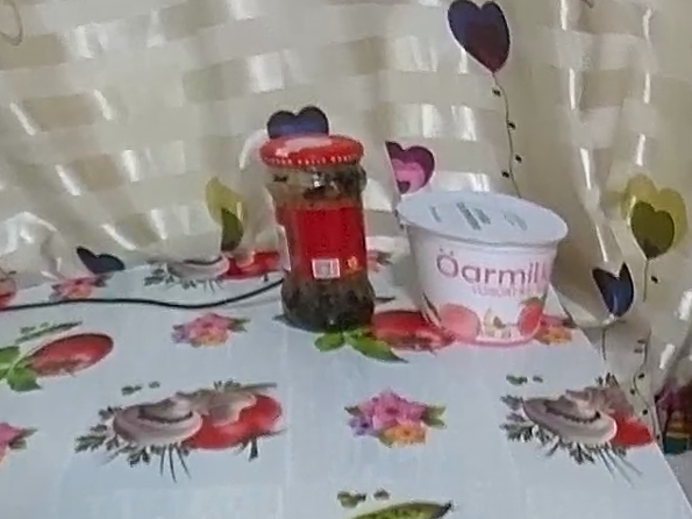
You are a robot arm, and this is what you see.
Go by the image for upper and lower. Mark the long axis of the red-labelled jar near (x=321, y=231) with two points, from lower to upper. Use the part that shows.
(x=329, y=330) and (x=311, y=134)
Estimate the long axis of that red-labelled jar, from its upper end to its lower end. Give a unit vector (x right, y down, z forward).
(0.02, 0.93, 0.38)
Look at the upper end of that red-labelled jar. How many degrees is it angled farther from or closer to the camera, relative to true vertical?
closer by 1°
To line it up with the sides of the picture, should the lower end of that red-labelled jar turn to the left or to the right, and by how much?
turn it left by 5°
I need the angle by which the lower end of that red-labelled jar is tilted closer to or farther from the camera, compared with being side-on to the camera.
farther by 20°
